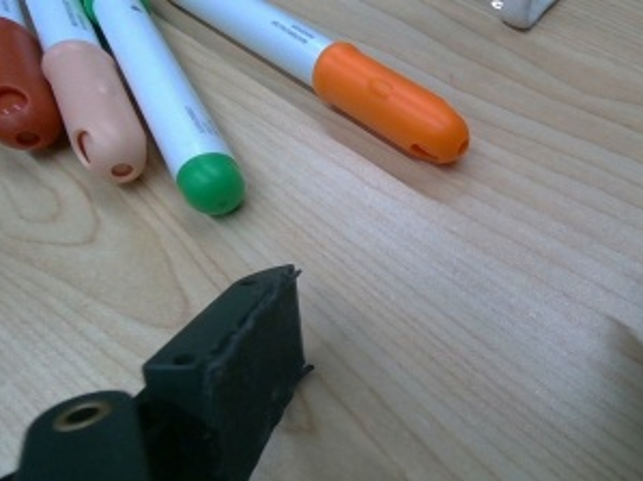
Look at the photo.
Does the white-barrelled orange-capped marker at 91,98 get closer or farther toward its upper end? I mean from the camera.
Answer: Farther.
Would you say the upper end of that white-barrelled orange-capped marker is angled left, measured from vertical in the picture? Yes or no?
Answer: Yes.
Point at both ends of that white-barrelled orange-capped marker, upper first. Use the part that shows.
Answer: 57,0 and 119,183
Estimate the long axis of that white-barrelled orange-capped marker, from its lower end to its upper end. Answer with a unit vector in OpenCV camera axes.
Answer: x=-0.39, y=-0.77, z=0.51
